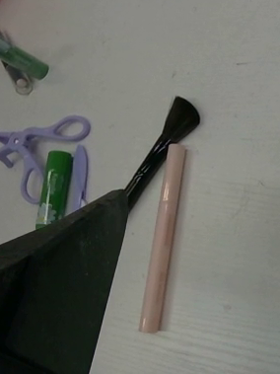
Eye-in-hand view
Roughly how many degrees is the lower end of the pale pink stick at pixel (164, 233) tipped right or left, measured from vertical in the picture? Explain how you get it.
Ends: lower (149, 332); upper (177, 144)
Result: 9° left.
